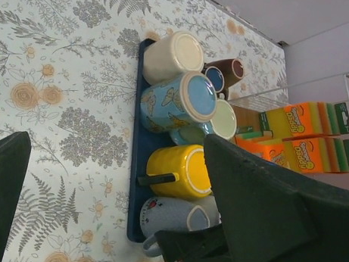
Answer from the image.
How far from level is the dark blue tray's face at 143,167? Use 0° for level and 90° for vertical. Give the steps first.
Normal (right, down, forward): (0.71, -0.15, -0.69)
Up: (0.69, -0.16, -0.71)
Result: 1 degree
